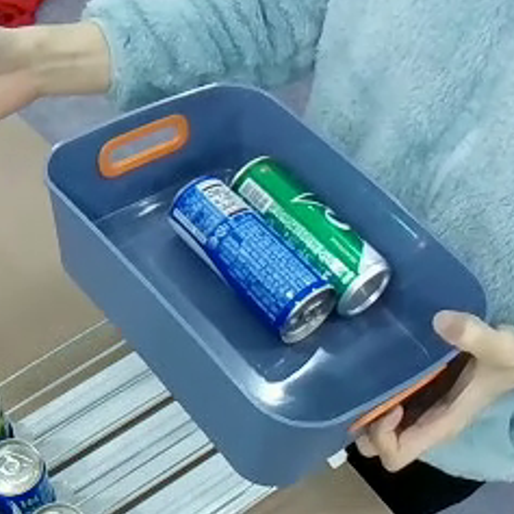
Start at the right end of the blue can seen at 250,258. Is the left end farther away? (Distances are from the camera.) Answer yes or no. yes
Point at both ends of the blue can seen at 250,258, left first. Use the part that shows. 181,191 and 318,327
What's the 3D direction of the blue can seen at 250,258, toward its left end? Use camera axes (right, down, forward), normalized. [-0.64, -0.63, 0.44]
